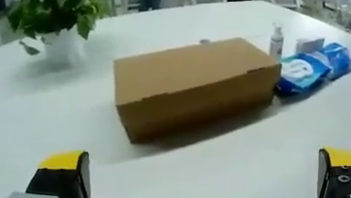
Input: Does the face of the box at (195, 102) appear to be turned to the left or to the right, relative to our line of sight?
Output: right
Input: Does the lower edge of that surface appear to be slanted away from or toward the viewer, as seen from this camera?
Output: away
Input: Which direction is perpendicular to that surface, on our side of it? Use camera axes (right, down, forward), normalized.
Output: (0.27, 0.59, -0.76)
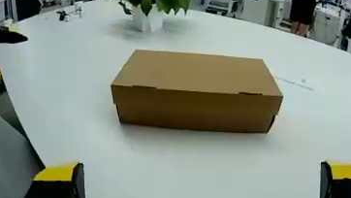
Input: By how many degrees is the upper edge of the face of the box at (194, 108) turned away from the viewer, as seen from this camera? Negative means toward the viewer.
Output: -39
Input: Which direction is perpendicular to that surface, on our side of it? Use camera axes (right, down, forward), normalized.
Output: (-0.12, 0.60, -0.79)
